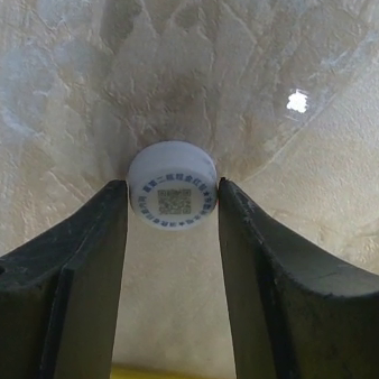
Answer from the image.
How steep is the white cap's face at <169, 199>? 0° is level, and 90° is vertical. 3°
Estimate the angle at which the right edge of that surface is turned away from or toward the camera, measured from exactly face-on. away by 3°
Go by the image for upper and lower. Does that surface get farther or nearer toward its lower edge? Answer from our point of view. farther
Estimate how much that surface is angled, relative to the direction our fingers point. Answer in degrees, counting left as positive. -3
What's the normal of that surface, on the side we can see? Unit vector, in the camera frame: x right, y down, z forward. x=0.08, y=0.63, z=-0.77
